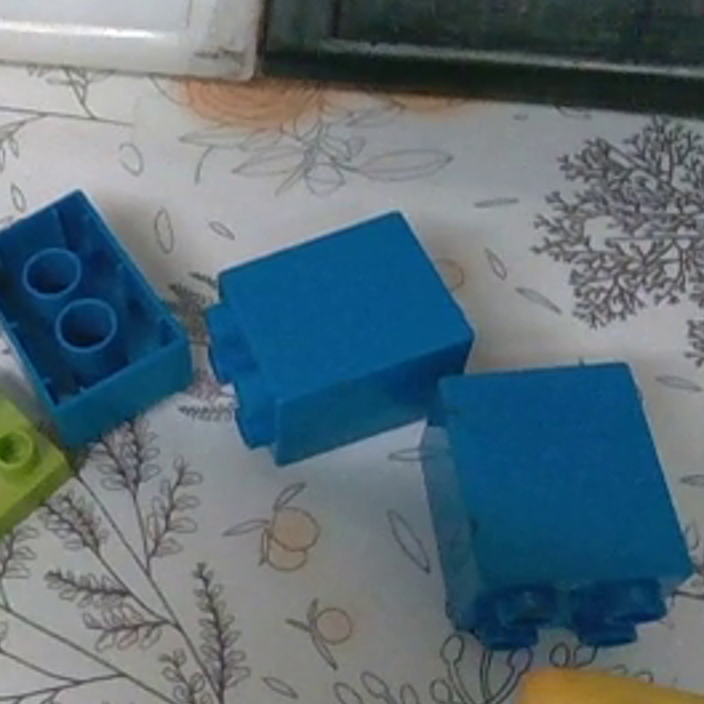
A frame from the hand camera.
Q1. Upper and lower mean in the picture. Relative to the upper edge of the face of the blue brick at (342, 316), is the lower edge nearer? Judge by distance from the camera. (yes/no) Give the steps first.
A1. Normal (right, down, forward): [0.07, -0.47, -0.88]
Result: yes

